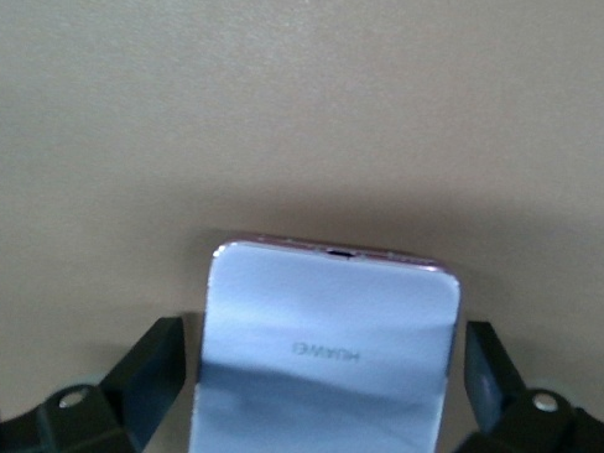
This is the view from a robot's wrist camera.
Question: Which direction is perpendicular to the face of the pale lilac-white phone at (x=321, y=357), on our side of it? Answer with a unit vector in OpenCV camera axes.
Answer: (-0.10, 0.19, -0.98)

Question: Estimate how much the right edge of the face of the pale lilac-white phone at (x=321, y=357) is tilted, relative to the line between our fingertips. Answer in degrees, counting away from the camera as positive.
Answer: 1

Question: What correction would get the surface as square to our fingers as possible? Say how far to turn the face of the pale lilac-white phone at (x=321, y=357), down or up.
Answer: Turn it 4 deg down

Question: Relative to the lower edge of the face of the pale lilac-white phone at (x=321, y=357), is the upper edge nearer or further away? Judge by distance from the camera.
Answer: Nearer

